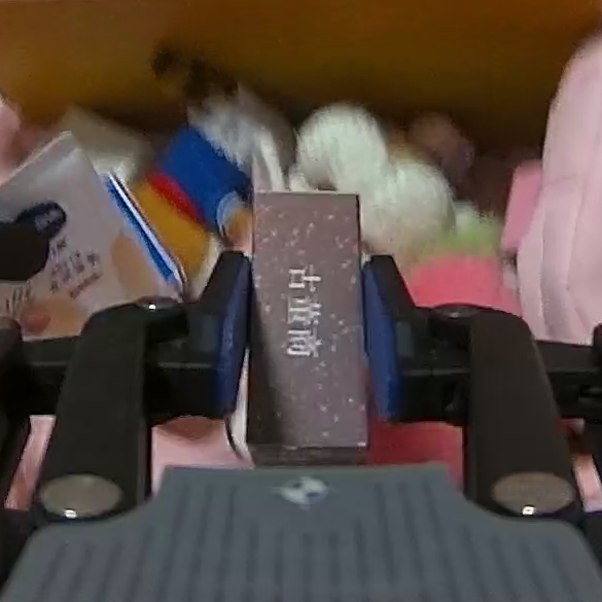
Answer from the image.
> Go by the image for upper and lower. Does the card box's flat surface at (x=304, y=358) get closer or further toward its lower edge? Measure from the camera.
Closer.
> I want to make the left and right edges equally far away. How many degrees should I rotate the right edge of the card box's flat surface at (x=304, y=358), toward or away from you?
Turn it away from me by 2 deg.
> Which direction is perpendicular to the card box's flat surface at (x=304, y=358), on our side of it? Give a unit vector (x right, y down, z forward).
[-0.04, -0.42, -0.91]
